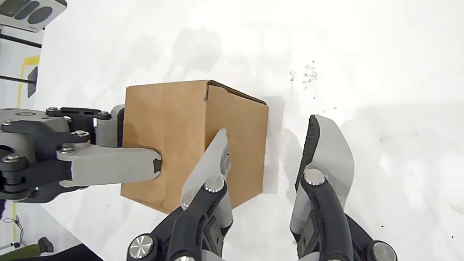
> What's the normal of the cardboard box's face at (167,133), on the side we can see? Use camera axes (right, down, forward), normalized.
(-0.57, 0.05, -0.82)
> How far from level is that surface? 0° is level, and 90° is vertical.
4 degrees
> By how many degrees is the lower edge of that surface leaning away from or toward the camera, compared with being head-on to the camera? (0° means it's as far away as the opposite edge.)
away by 5 degrees
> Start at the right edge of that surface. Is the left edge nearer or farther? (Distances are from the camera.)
farther
